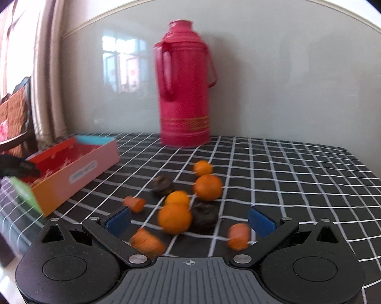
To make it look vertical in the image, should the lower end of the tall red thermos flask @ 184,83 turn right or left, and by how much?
Turn it 1 deg right.
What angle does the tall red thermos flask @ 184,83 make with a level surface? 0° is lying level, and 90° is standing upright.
87 deg.
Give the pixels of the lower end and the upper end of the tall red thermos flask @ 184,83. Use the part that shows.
184,147 and 185,20
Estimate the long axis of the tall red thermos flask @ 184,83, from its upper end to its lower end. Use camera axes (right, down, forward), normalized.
(-0.02, 0.93, 0.36)
